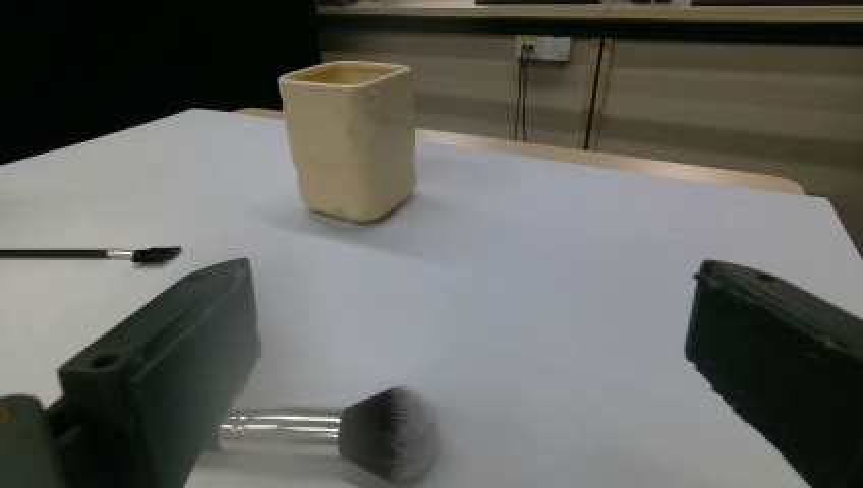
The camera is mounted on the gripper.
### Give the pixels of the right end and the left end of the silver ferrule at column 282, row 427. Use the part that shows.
column 340, row 426 and column 219, row 428

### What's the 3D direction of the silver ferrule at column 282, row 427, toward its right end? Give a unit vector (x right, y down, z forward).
x=0.99, y=-0.07, z=-0.11

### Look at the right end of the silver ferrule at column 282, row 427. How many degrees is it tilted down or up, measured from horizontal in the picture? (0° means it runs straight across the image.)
1 degree up

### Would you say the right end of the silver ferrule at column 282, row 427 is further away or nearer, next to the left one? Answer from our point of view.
nearer

